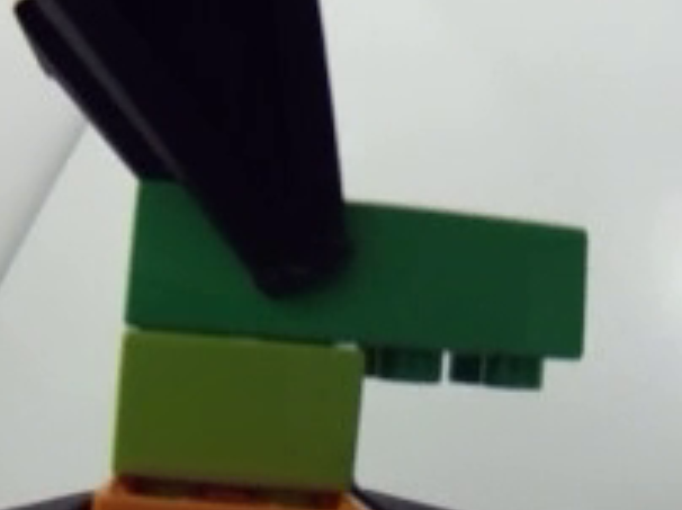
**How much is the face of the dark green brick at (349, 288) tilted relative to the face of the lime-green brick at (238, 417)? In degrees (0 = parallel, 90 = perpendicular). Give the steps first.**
Normal (right, down, forward): x=0.16, y=-0.16, z=-0.98
Other normal: x=0.16, y=-0.14, z=-0.98
Result: 1°.

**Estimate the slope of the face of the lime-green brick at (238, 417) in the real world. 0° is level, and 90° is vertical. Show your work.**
Normal (right, down, forward): x=0.16, y=-0.14, z=-0.98
Up: x=-0.59, y=-0.55, z=-0.59
Result: 56°.

